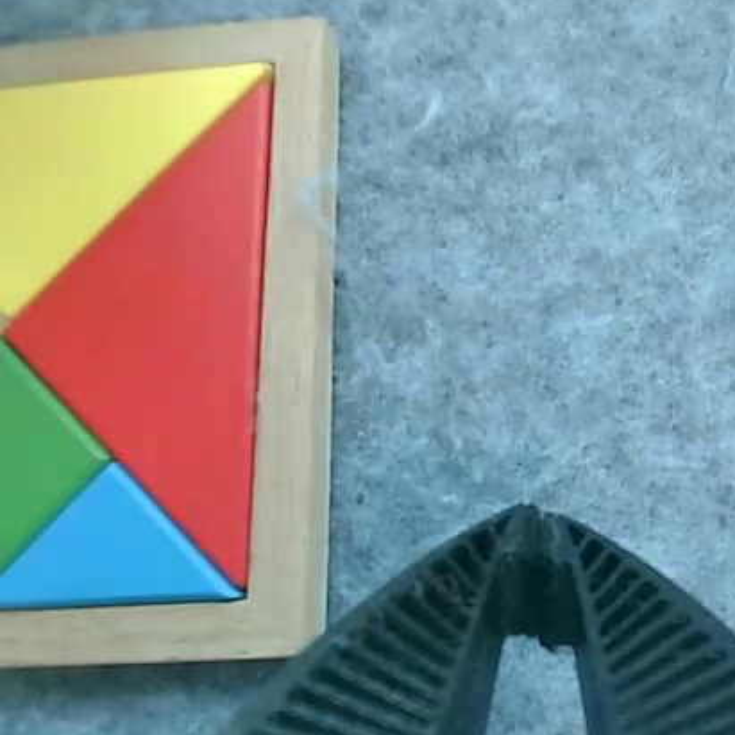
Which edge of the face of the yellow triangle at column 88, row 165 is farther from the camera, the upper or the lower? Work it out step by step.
Normal (right, down, forward): x=-0.31, y=-0.25, z=-0.92
Result: The upper edge

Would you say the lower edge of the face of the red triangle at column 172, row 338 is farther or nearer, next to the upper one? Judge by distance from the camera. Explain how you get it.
Normal (right, down, forward): x=-0.31, y=-0.24, z=-0.92
Result: Nearer

